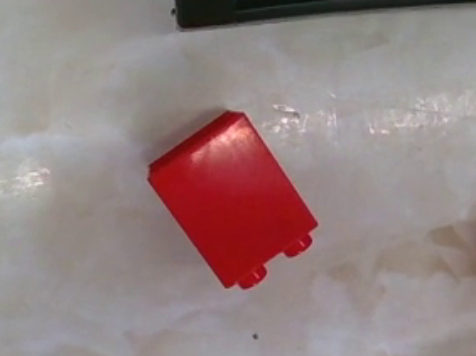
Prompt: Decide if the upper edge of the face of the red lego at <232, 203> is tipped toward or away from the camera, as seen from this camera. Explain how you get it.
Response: Normal (right, down, forward): x=0.12, y=0.11, z=-0.99
Result: Toward the camera

